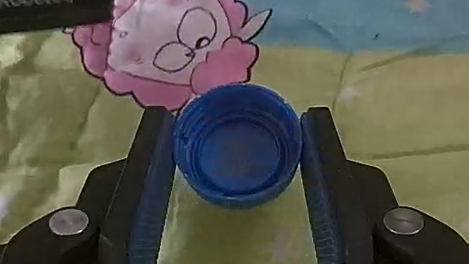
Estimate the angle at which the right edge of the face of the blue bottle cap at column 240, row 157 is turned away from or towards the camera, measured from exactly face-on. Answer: 7° towards the camera
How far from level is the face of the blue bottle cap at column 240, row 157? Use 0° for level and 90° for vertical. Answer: 22°
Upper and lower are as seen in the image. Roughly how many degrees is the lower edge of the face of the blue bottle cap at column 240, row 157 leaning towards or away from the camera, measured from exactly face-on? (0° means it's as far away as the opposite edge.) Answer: 4° towards the camera
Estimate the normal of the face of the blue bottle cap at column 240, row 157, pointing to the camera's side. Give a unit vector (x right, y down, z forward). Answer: [-0.13, -0.12, -0.98]
